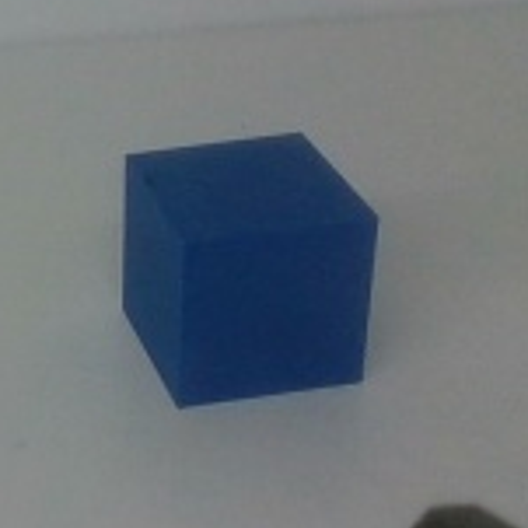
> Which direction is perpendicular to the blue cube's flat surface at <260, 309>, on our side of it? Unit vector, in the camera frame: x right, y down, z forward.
[0.33, 0.53, -0.78]
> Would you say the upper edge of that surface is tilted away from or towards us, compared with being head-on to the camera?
towards
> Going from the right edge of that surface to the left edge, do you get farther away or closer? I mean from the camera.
closer
